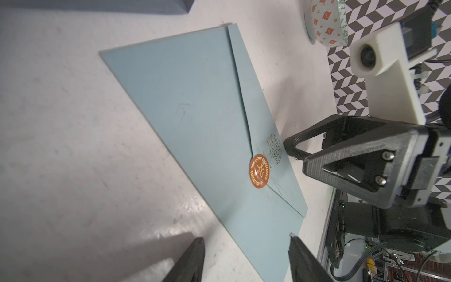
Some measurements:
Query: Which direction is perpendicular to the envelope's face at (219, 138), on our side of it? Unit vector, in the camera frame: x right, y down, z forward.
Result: x=0.67, y=-0.10, z=-0.74
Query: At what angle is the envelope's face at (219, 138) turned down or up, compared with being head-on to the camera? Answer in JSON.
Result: {"direction": "up", "degrees": 8}
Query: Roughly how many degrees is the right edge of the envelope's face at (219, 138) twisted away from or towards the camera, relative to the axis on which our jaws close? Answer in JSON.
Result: {"direction": "away", "degrees": 47}
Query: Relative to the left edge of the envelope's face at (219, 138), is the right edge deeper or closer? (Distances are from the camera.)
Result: deeper
